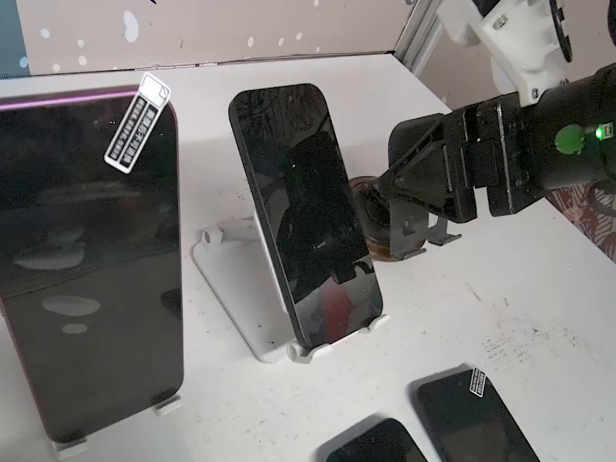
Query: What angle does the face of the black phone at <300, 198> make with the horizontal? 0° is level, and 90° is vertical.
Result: 34°
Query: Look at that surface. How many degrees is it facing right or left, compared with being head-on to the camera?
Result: right by 37°
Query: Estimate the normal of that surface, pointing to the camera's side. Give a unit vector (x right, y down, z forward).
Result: (0.60, -0.19, -0.78)
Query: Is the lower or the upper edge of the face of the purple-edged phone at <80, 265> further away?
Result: lower
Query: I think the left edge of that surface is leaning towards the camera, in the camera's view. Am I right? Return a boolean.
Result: true
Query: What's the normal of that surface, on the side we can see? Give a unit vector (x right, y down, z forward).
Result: (0.64, 0.46, -0.62)
